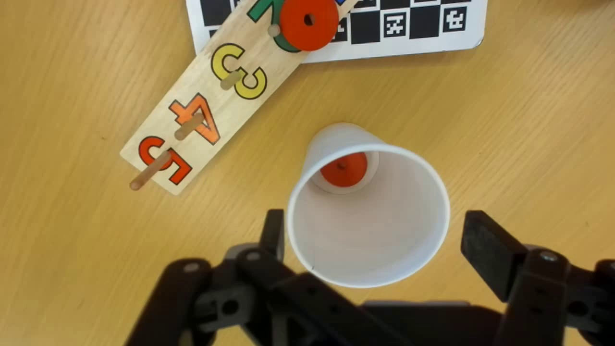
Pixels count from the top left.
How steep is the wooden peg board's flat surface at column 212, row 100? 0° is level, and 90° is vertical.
5 degrees.
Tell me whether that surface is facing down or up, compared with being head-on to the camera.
Down.
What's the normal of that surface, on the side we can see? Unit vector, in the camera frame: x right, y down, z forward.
[-0.01, 0.43, -0.90]
